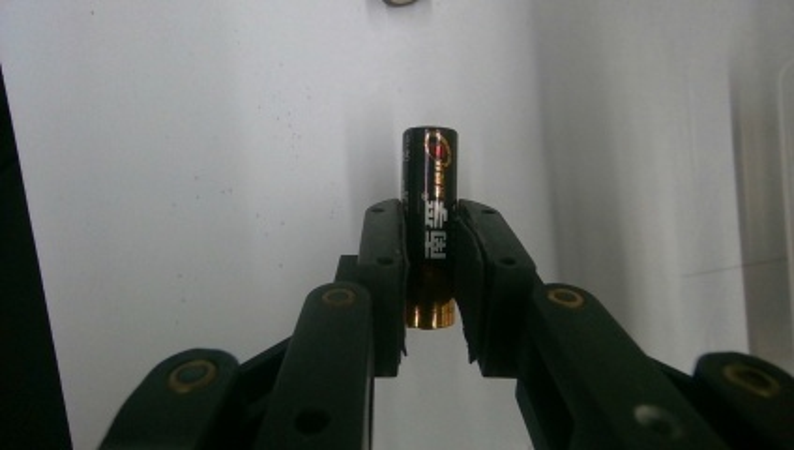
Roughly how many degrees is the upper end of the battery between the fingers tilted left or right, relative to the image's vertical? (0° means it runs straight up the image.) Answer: 0 degrees
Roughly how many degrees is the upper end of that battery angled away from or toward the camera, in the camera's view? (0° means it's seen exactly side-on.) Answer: toward the camera by 5 degrees
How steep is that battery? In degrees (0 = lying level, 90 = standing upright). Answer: 1 degree
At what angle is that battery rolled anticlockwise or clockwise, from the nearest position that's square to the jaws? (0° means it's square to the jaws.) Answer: 0 degrees
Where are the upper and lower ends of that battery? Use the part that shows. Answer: column 430, row 126 and column 430, row 328
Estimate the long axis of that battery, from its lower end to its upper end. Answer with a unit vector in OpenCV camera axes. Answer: [0.00, -1.00, -0.07]
